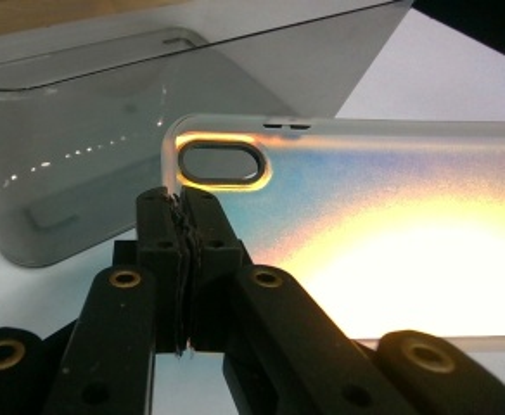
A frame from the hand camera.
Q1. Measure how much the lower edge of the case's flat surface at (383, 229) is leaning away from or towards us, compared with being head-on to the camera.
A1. Towards by 22°.

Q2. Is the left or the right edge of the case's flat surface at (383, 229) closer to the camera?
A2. Left.

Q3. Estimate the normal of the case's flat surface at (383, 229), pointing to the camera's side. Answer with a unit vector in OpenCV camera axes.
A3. (0.26, -0.37, -0.89)

